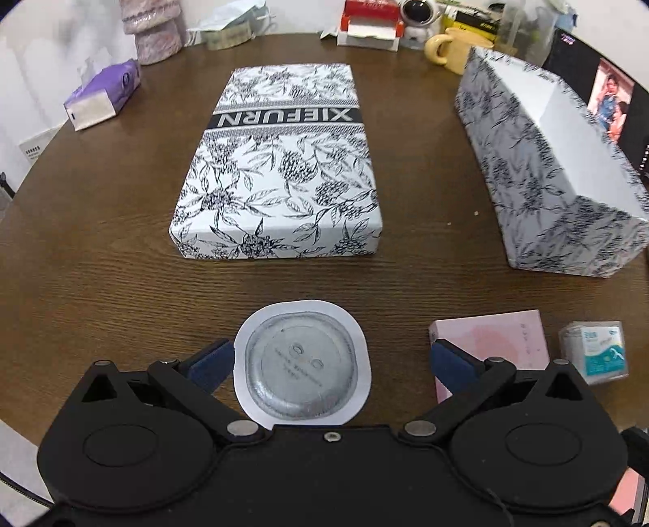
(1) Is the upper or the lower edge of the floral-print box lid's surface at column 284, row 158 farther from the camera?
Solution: upper
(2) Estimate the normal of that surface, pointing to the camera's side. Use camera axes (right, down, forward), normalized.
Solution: [0.02, -0.49, -0.87]
